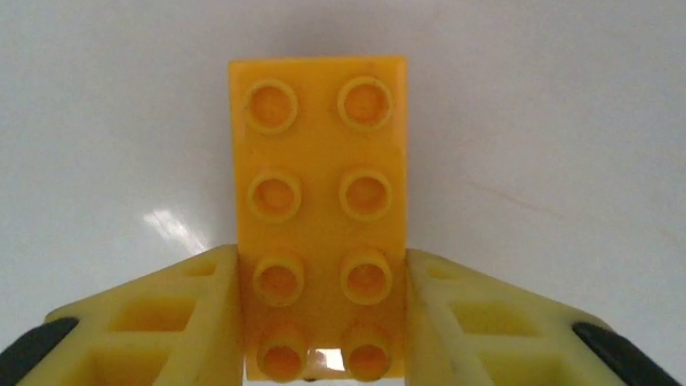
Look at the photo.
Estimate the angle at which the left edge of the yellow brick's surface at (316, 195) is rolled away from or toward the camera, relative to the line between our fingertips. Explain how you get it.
Normal (right, down, forward): (0.04, 0.29, -0.95)
Line between the fingertips: (1.00, 0.00, 0.05)
Result: 0°
